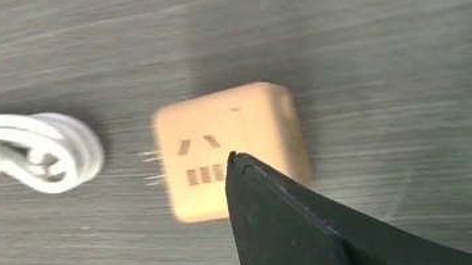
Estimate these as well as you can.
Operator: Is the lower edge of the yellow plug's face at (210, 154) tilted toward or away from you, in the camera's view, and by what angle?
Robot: 5° away from me
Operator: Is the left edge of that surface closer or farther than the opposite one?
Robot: farther
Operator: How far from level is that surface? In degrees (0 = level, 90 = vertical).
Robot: 1°
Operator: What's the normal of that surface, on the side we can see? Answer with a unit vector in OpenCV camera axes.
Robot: [-0.27, 0.04, -0.96]
